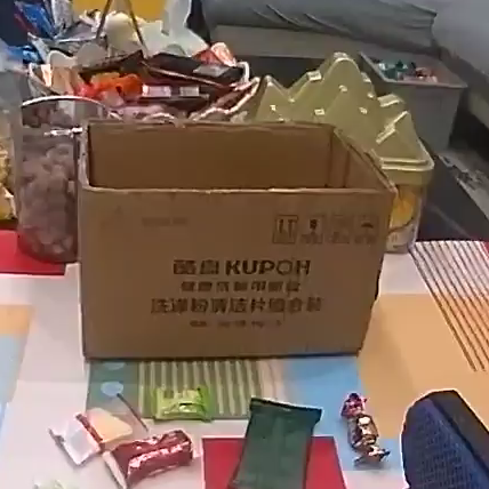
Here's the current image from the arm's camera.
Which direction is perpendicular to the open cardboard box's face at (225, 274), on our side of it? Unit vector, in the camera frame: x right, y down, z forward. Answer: [0.16, 0.51, -0.85]
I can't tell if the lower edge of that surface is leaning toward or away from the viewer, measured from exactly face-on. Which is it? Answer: away
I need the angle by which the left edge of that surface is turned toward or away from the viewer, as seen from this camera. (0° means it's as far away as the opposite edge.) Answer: 9 degrees toward
